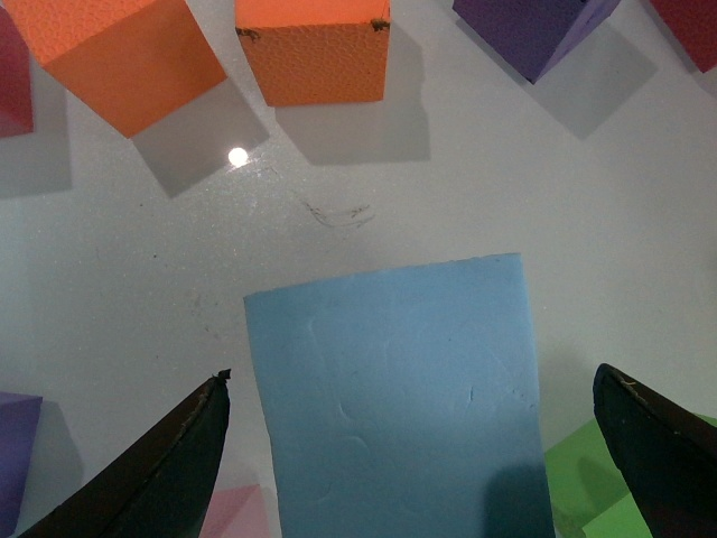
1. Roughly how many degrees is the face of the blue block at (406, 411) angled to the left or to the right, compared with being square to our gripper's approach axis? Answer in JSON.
{"direction": "left", "degrees": 2}
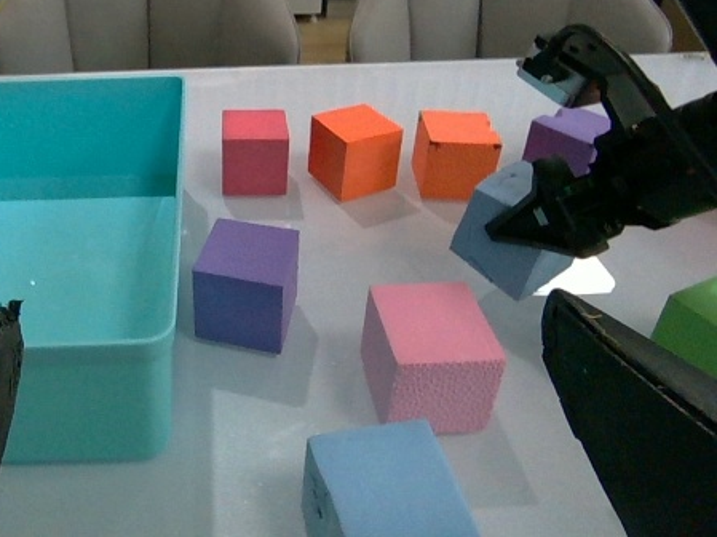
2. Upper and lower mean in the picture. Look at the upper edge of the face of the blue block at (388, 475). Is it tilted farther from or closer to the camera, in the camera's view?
farther
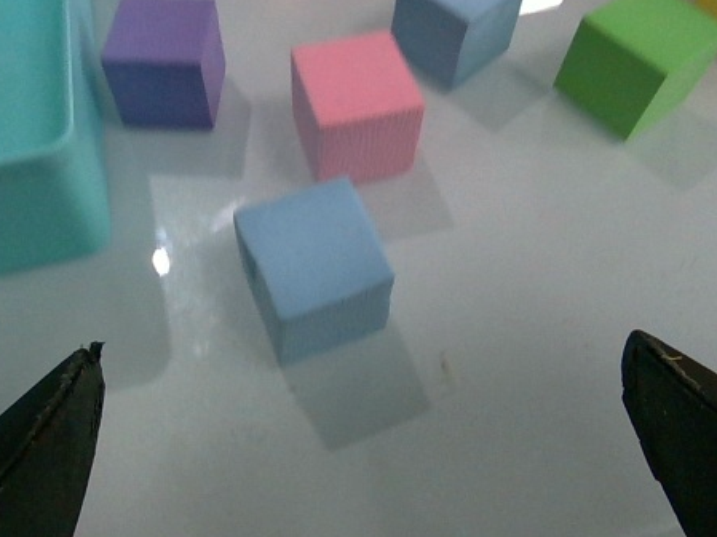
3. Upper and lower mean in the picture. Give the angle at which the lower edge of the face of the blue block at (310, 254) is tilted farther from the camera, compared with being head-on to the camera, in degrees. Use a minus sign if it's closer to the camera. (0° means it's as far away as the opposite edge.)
-29
